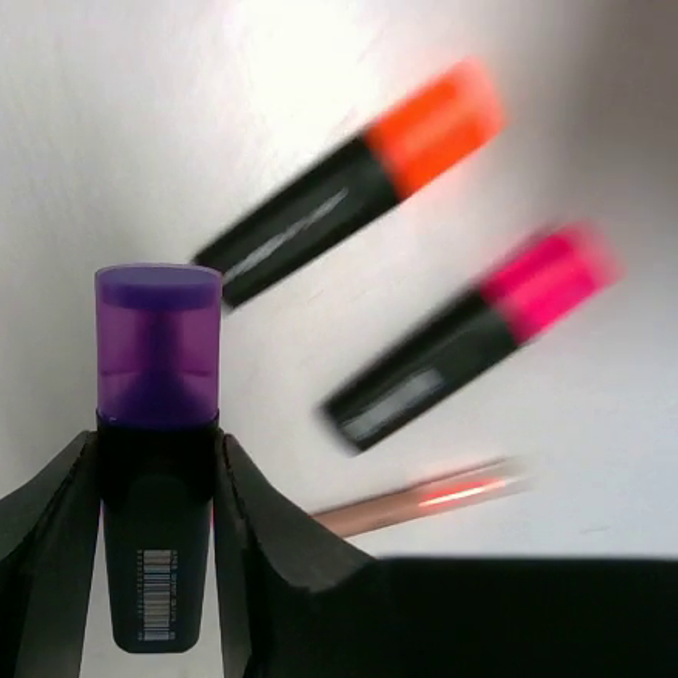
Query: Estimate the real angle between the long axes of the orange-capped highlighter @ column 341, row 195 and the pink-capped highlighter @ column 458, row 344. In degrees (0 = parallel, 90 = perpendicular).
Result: 5 degrees
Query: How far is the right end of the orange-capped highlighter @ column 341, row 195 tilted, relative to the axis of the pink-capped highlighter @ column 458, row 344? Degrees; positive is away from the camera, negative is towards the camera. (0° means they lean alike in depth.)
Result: 0
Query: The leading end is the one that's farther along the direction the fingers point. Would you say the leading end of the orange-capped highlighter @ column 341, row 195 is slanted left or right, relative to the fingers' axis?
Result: right
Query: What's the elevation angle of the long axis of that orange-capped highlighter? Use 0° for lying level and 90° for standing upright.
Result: 1 degree
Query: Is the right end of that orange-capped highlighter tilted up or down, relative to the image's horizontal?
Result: up
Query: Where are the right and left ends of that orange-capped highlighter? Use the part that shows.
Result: column 491, row 83 and column 215, row 289
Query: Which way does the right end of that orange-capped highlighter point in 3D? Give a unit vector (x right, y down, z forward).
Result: x=0.82, y=-0.58, z=0.01
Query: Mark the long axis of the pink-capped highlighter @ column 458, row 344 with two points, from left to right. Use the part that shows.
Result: column 340, row 434 and column 596, row 238
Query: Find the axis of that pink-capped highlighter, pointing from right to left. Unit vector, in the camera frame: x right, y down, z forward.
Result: x=-0.77, y=0.64, z=0.01
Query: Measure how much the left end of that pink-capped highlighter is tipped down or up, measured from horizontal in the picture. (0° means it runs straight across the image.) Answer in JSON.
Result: {"direction": "down", "degrees": 37}
